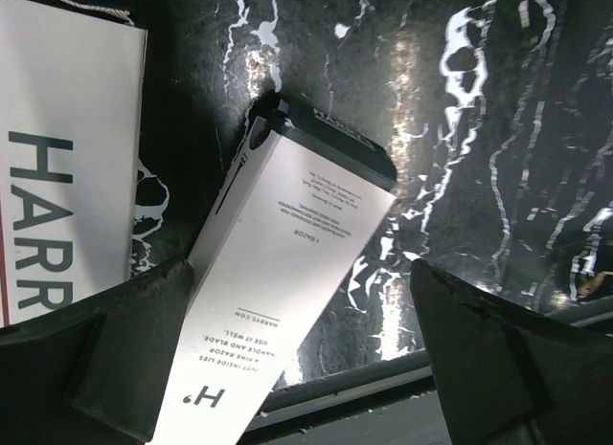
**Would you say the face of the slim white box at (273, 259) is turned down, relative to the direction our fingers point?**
No

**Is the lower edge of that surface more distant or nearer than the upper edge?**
More distant

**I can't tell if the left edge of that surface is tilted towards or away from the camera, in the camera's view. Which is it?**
Towards

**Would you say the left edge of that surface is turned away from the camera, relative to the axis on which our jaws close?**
No

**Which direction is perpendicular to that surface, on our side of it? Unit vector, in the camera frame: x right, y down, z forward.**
x=0.24, y=0.38, z=-0.89

